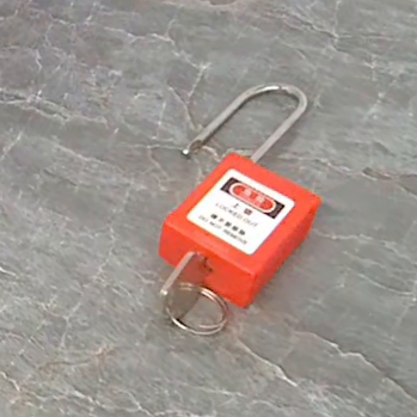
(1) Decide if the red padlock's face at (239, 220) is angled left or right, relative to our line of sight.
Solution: right
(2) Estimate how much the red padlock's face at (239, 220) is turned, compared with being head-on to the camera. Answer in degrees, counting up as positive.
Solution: 41
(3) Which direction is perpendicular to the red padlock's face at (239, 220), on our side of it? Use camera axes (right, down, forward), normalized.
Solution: x=0.13, y=-0.66, z=-0.74
